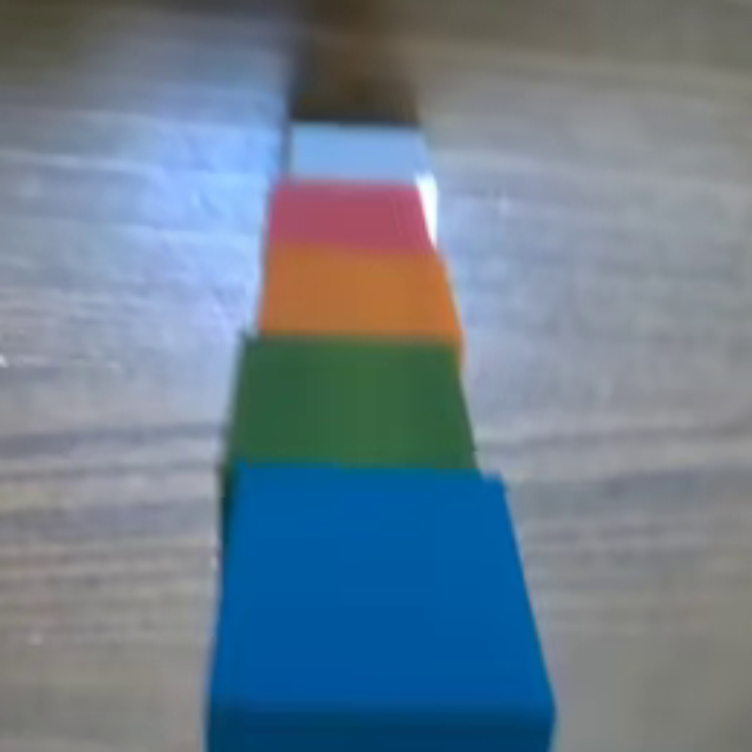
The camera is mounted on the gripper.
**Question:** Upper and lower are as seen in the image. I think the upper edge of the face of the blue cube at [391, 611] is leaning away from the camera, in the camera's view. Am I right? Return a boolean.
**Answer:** True

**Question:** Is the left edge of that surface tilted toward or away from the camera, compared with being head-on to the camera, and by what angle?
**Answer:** 3° toward the camera.

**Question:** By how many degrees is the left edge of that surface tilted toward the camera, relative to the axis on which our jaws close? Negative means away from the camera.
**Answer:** -1

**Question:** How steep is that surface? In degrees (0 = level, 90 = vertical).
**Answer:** 83°.

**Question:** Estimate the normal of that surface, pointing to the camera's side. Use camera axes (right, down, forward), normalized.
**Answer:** [0.03, -0.78, -0.63]

